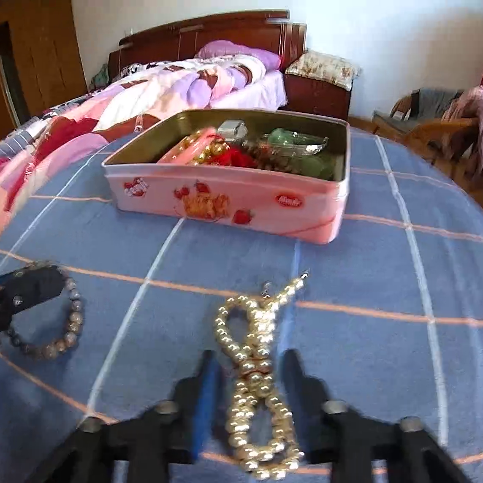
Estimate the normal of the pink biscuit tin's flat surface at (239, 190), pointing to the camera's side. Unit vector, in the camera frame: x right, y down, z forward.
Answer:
[-0.33, 0.61, -0.72]
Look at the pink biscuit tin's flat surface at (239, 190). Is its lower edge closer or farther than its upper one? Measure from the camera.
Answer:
farther
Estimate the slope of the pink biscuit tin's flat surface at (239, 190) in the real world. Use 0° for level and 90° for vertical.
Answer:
86°
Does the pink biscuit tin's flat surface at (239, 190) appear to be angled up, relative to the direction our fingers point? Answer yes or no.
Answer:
no
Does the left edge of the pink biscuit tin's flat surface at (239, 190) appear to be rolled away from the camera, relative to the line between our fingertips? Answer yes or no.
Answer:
yes
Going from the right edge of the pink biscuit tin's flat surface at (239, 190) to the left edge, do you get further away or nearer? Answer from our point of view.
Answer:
further away
